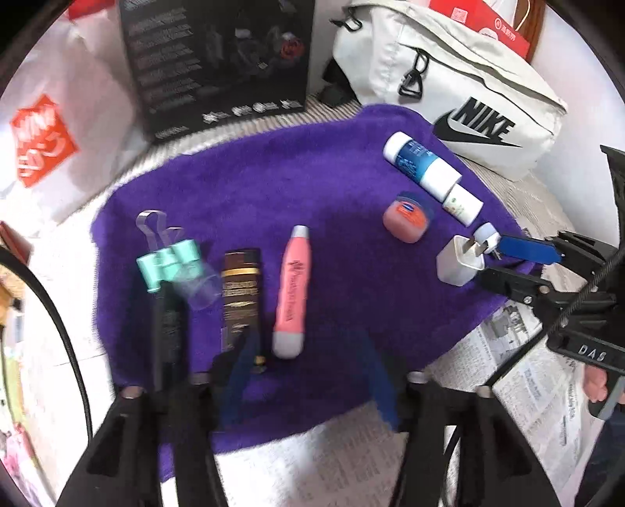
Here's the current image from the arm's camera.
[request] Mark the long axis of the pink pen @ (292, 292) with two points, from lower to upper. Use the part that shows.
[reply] (285, 359) and (301, 225)
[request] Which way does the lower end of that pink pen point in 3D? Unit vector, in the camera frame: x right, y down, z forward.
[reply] (-0.08, 0.86, -0.51)
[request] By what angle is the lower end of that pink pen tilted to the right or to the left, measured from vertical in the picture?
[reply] left by 7°
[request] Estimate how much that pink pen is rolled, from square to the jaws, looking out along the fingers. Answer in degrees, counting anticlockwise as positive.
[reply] -7
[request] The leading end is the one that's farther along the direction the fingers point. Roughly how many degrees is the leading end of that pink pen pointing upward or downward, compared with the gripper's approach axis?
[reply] up by 48°
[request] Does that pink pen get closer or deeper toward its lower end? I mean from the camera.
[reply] closer
